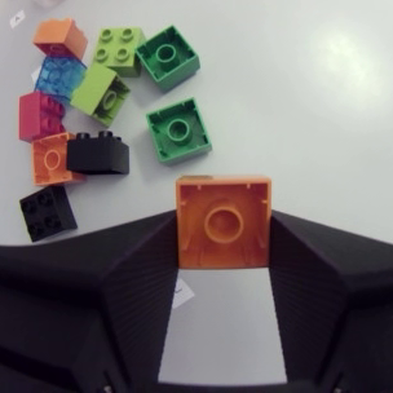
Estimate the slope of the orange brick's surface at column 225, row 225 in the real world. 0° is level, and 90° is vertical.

10°.

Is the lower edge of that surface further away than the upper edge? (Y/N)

Y

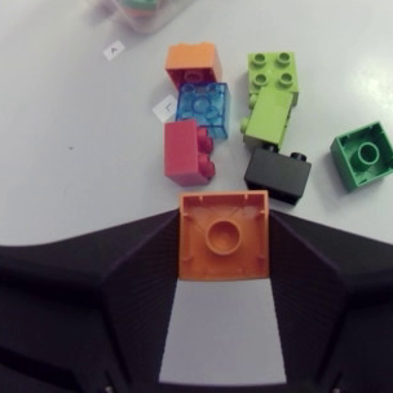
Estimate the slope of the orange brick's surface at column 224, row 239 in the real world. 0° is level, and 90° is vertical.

10°.

